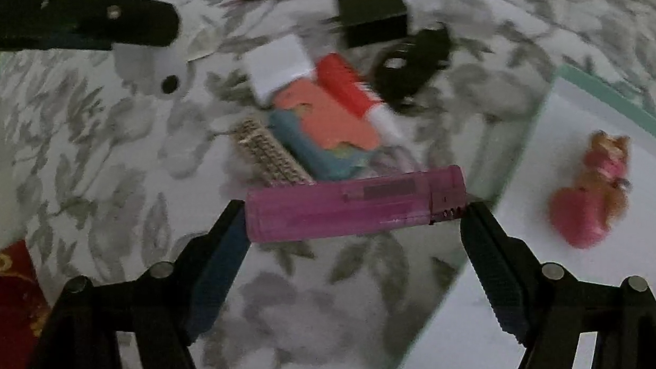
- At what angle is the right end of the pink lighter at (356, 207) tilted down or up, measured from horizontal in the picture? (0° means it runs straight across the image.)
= 7° up
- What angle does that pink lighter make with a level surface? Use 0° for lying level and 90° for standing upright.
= 2°
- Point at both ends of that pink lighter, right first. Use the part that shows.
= (467, 190) and (245, 216)
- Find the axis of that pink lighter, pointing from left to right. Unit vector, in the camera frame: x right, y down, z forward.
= (0.99, -0.11, -0.08)
